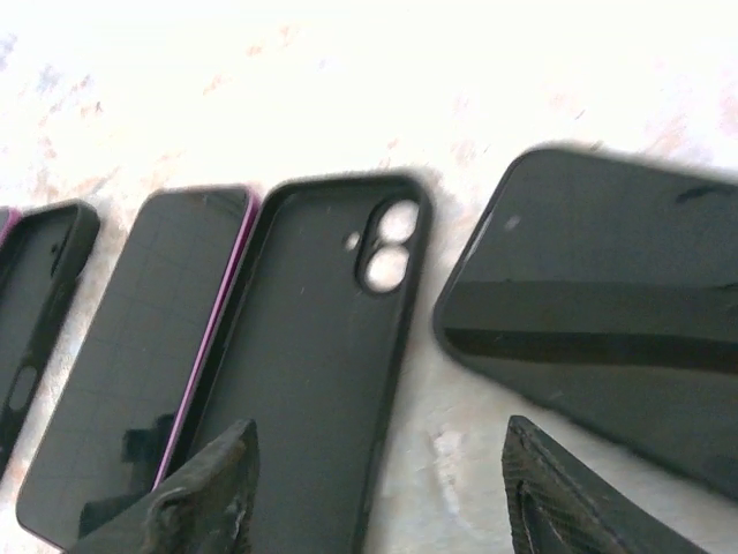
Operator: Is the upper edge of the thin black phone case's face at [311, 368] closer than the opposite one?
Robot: No
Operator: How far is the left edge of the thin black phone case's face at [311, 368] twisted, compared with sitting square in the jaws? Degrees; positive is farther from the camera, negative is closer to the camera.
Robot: 22
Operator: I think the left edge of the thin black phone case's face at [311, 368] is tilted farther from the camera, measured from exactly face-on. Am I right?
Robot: Yes
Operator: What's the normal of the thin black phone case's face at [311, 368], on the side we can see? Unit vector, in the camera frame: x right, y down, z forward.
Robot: [-0.40, -0.40, -0.83]
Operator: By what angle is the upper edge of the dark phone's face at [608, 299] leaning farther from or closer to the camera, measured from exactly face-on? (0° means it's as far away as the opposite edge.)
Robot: 20 deg farther from the camera
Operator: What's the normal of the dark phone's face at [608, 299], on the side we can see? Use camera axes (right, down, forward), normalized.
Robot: [-0.38, -0.39, -0.84]
